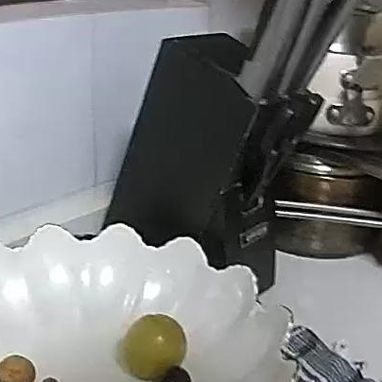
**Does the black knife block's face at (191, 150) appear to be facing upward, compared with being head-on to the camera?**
nope

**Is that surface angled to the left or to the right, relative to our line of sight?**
left

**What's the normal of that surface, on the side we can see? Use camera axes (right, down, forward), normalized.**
(-0.64, 0.25, -0.73)

